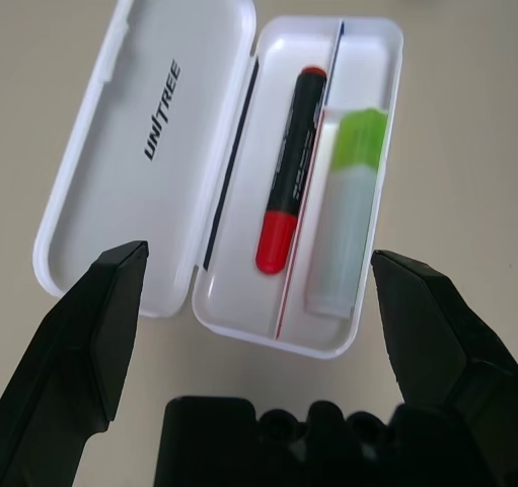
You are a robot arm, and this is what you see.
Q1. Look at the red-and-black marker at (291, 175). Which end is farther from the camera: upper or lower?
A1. the upper end

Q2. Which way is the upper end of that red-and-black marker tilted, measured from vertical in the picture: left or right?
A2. right

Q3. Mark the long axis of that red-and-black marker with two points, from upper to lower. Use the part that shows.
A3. (315, 67) and (268, 274)

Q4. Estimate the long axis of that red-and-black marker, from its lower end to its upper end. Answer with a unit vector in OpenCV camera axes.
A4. (0.23, -0.95, 0.23)

